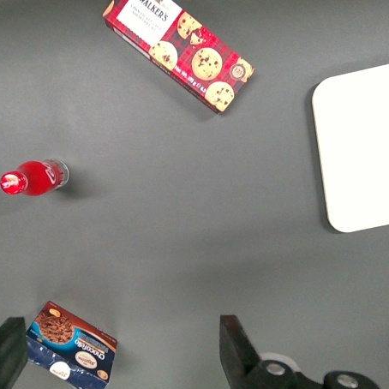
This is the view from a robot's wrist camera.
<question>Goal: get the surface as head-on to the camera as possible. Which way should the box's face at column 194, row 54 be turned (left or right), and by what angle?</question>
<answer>turn it 5° left</answer>
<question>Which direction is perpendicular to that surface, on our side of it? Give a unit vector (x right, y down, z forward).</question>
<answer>[0.09, 0.12, -0.99]</answer>
